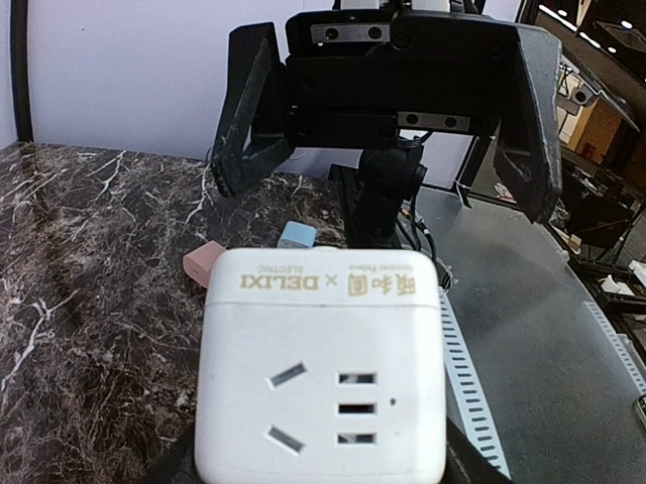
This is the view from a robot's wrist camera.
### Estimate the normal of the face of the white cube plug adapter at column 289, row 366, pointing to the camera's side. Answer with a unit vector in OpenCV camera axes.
(-0.01, -0.41, -0.91)

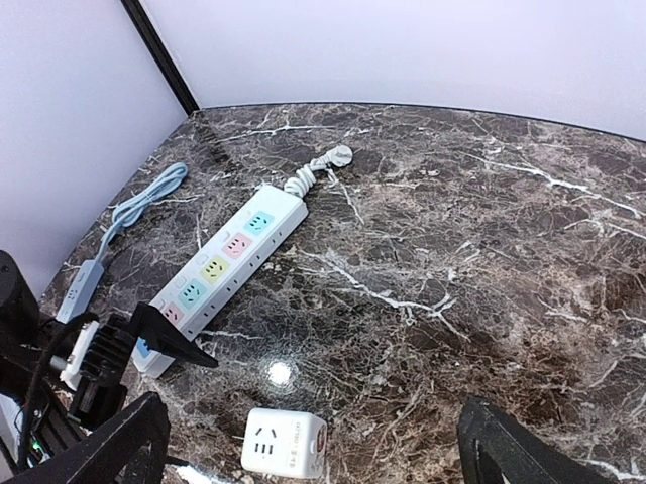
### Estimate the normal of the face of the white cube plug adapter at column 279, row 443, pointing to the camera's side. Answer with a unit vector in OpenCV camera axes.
(-0.29, -0.60, -0.74)

